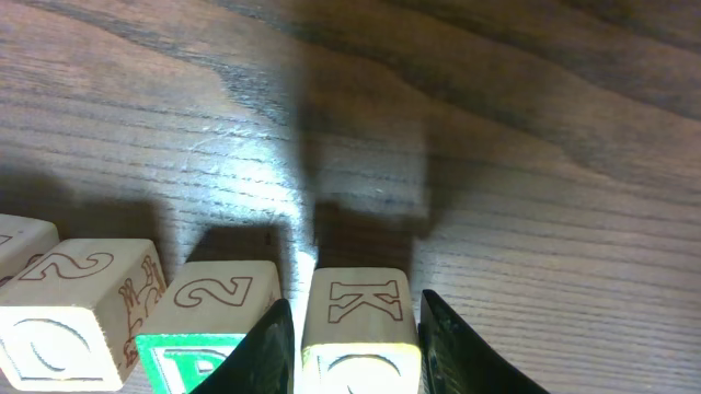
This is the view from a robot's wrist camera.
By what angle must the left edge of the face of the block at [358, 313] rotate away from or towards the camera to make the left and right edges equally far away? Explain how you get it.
Normal (right, down, forward): (-0.02, -0.87, -0.50)
Result: 0°.
